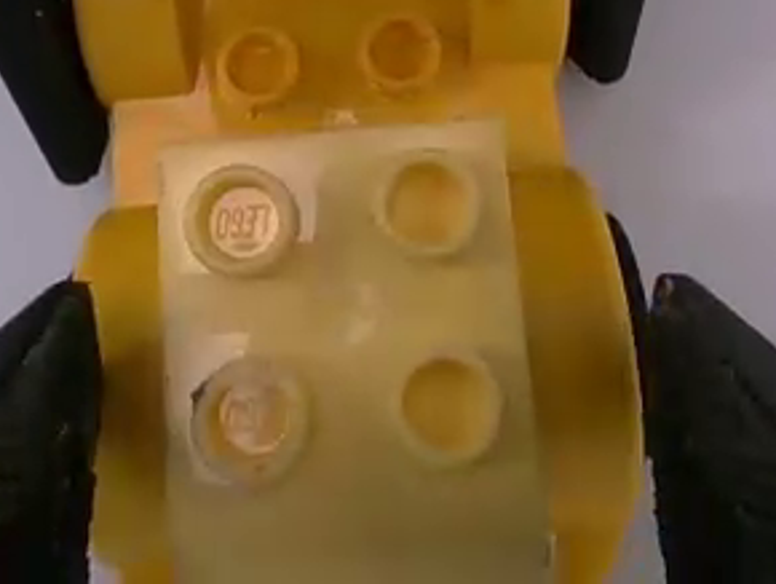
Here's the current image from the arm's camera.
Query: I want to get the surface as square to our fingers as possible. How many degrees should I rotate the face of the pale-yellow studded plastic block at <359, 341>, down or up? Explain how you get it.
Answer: Normal (right, down, forward): [-0.03, 0.05, -1.00]
Fingers: [-0.01, -0.69, 0.72]
Result: Turn it 41° down.
